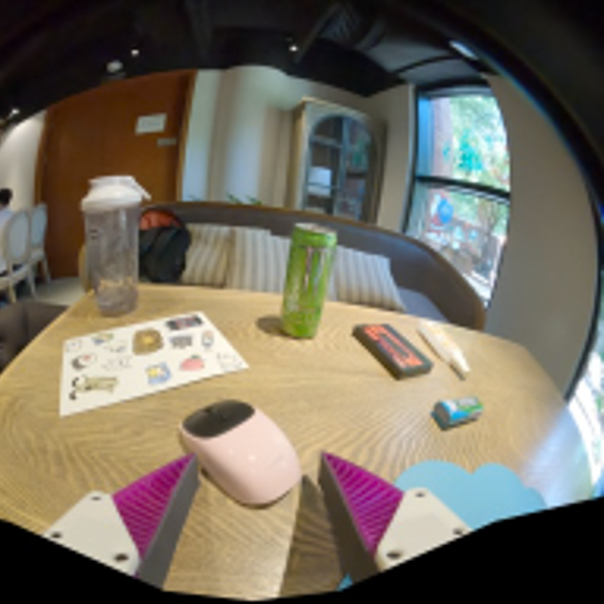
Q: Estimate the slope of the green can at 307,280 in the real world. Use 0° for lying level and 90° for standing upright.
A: 89°.
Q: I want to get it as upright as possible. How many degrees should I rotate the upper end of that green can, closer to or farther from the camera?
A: 0°.
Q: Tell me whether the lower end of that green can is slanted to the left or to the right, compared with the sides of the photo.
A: Left.
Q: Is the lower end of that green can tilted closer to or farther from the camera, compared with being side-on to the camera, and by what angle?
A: Farther by 17°.
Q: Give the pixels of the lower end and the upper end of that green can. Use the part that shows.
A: 296,335 and 316,225
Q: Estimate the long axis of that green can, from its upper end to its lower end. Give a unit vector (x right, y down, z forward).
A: x=-0.18, y=0.91, z=0.36
